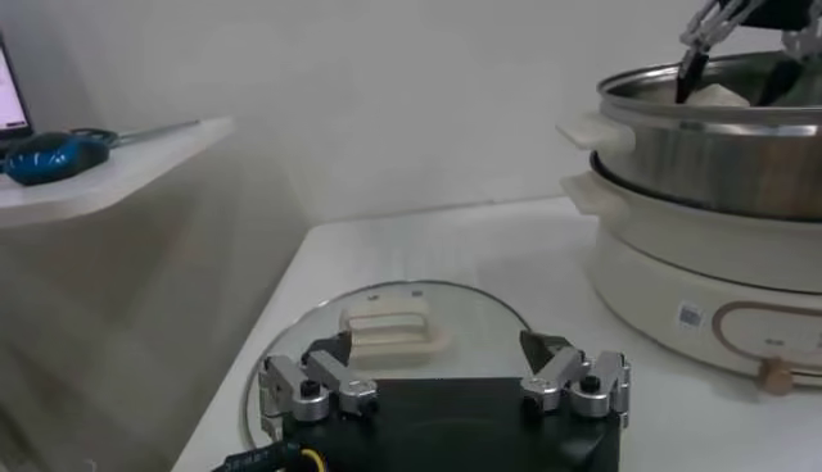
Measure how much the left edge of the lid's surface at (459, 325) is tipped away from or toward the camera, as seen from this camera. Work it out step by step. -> Normal (right, down, forward): [-0.14, -0.87, -0.47]
Result: 7 degrees away
